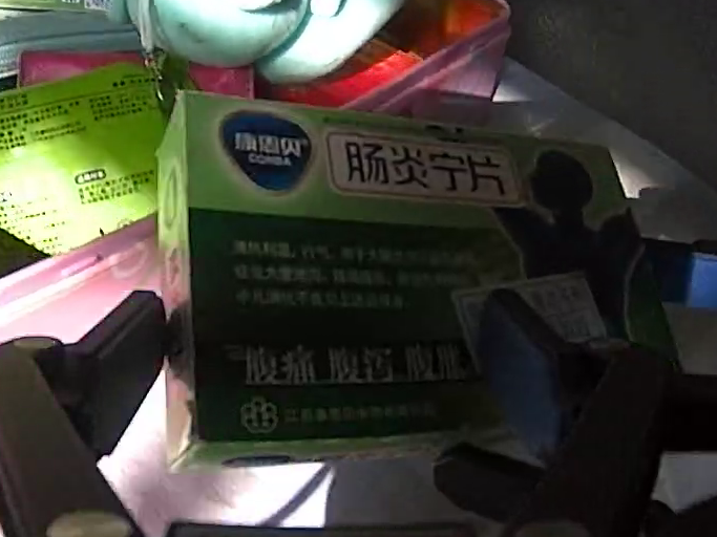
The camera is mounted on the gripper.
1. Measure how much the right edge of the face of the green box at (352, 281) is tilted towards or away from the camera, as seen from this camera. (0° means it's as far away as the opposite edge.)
away by 26°
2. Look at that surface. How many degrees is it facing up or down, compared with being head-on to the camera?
up by 21°
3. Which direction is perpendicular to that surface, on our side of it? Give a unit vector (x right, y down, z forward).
(0.41, -0.34, -0.84)
